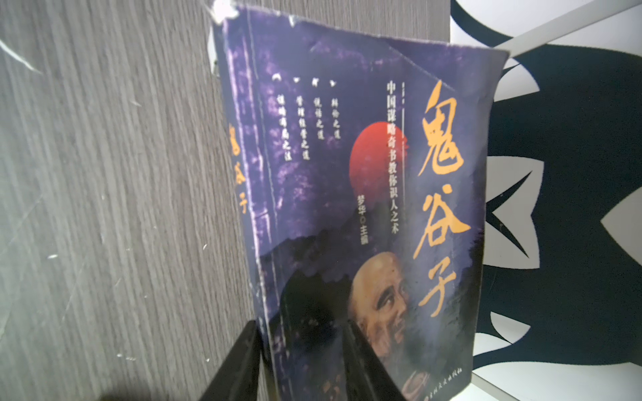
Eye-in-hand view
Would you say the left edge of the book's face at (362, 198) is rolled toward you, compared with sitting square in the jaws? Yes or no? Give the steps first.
Normal (right, down, forward): [0.51, 0.10, -0.85]
Line between the fingertips: [1.00, 0.00, 0.07]
Result: yes
